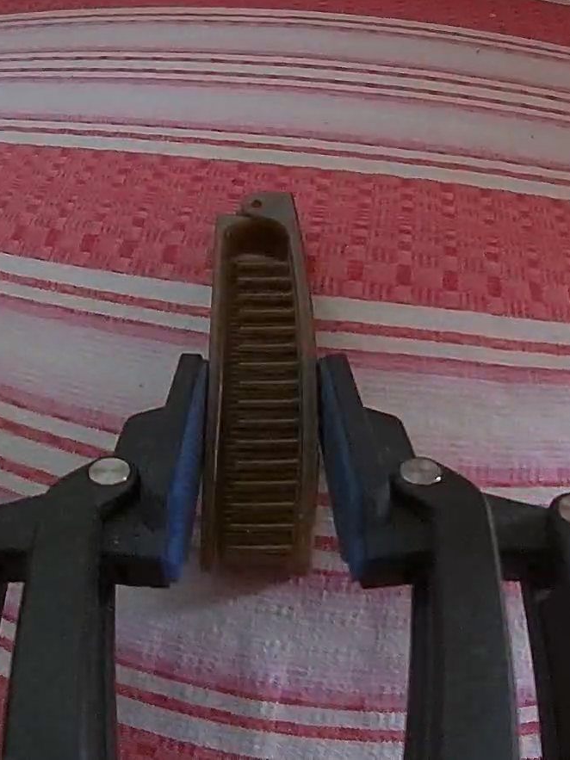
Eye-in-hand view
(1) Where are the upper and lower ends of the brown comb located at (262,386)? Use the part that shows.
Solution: (257,192) and (267,578)
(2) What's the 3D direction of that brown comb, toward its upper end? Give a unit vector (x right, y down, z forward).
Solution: [-0.04, -0.93, 0.37]
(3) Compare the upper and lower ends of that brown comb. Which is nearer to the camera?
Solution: lower
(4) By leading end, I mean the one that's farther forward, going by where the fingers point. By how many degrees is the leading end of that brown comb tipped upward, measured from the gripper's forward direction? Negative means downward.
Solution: 37
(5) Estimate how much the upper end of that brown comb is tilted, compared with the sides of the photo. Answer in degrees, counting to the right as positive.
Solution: -1
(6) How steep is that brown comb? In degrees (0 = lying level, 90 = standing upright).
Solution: 2 degrees
